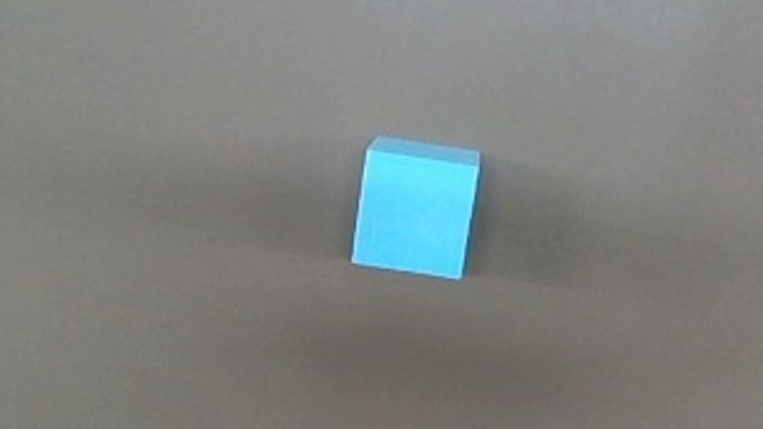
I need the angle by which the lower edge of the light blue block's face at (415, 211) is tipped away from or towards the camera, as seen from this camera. Away from the camera by 17°.
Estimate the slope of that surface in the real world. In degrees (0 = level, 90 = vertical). 3°.
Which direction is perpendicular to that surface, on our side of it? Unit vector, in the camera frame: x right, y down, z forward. (-0.11, 0.29, -0.95)
